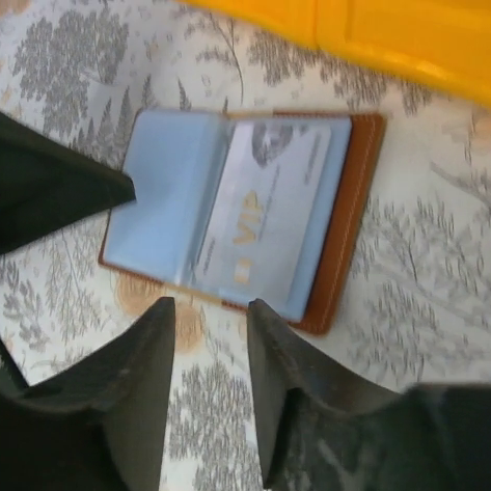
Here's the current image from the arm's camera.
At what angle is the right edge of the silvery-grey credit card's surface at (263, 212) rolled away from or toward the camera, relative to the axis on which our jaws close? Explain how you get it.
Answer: Normal (right, down, forward): [-0.50, -0.18, -0.85]
Line between the fingertips: [1.00, -0.01, 0.06]
Result: 34° toward the camera
